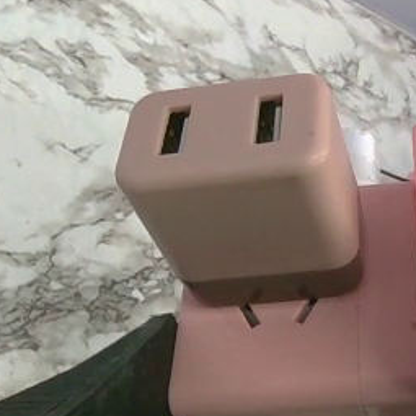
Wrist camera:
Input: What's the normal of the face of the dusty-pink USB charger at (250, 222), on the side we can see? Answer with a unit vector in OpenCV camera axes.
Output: x=-0.16, y=0.74, z=-0.65
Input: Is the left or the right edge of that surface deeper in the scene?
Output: Left.
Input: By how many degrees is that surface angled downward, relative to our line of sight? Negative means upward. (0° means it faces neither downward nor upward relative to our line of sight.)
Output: 50
